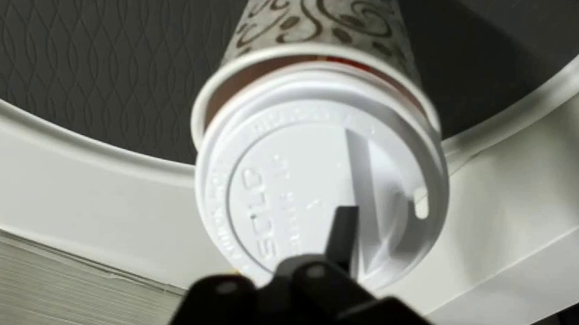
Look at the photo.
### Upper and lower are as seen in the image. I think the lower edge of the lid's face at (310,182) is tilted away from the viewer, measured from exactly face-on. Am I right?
Yes.

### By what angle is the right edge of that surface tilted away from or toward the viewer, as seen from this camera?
4° toward.

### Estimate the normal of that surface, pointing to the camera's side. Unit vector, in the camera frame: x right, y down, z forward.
x=-0.11, y=0.40, z=-0.91

